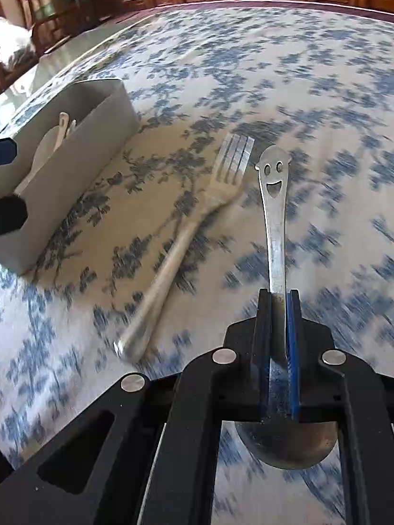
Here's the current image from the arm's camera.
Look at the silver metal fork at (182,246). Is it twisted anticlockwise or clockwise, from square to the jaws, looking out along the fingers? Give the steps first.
Ends: upper (251,137); lower (123,359)
Axis, lower to upper (right, down, forward): x=0.46, y=-0.84, z=0.30
Fingers: x=0.26, y=-0.37, z=0.89
Result: clockwise
